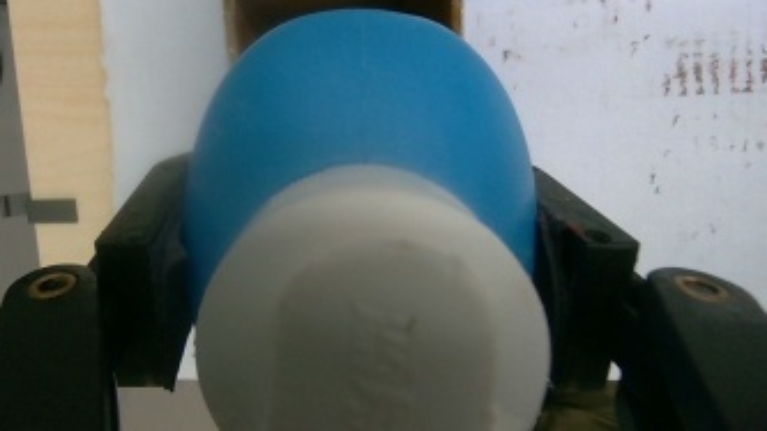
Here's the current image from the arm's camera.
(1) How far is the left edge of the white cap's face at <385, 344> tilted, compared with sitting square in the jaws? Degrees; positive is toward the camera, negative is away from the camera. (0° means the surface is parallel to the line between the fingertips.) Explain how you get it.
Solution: Normal (right, down, forward): x=0.10, y=0.11, z=-0.99
Line between the fingertips: x=0.98, y=-0.01, z=0.18
Result: -4
